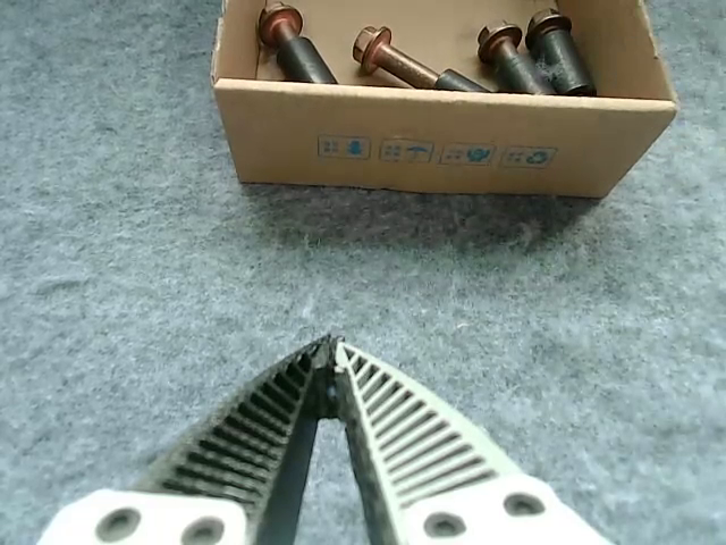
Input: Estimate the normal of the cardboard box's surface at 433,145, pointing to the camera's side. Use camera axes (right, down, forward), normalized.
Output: [-0.01, 0.90, -0.43]
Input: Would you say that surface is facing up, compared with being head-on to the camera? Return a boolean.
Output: False
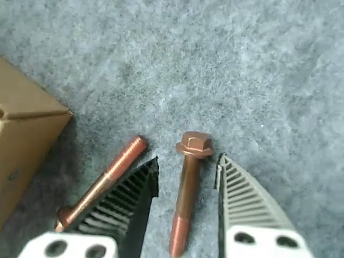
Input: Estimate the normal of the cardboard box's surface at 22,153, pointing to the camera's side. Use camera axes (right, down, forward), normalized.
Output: [0.80, 0.59, -0.04]
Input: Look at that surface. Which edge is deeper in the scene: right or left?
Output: Right.
